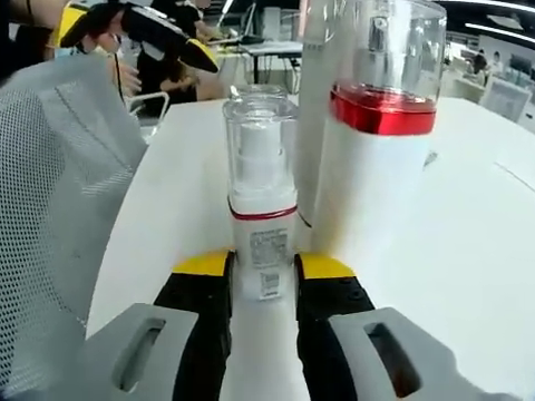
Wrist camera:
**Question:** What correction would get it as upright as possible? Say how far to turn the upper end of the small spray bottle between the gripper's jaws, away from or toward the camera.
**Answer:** Turn it toward the camera by 12°

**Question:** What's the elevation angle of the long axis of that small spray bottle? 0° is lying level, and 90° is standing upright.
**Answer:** 77°

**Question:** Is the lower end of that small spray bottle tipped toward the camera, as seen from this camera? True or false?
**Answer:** False

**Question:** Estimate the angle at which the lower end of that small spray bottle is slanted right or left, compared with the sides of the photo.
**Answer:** Right by 4°

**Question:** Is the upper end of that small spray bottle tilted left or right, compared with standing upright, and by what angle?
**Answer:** Left by 3°

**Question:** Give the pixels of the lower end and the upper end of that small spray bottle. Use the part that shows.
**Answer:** <268, 298> and <253, 94>

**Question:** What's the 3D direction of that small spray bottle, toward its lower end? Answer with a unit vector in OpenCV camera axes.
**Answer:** [0.05, 0.89, 0.45]

